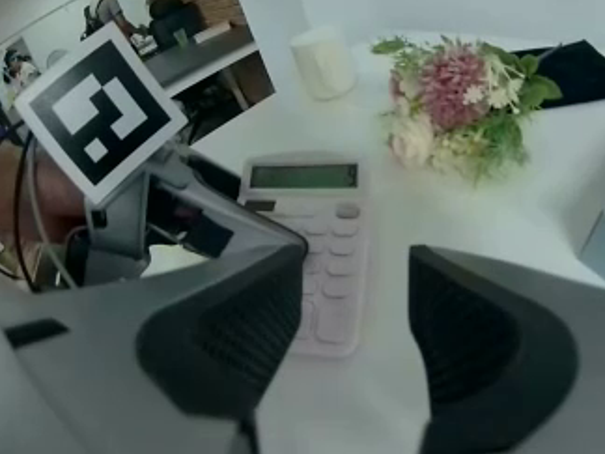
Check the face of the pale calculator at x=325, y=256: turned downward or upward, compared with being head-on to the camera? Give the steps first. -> Normal (right, down, forward): (-0.26, -0.40, -0.88)
Result: upward
